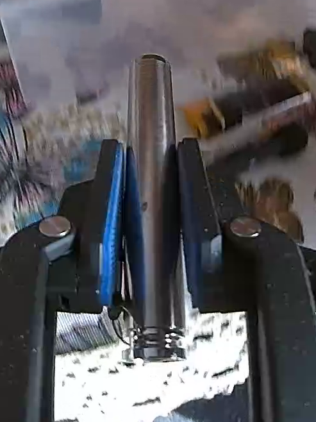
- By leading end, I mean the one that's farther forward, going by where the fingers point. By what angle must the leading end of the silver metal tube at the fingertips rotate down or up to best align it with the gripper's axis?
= Turn it down by 26 degrees
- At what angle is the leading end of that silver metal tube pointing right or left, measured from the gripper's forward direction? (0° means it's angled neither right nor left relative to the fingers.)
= 0 degrees
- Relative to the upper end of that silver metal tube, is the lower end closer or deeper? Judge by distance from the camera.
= Closer
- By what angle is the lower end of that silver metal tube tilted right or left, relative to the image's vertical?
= Right by 1 degree
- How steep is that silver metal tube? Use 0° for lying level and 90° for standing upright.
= 3 degrees
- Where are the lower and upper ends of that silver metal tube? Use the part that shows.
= (156, 363) and (151, 54)
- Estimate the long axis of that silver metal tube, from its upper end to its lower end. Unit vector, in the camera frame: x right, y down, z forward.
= [0.02, 0.90, -0.43]
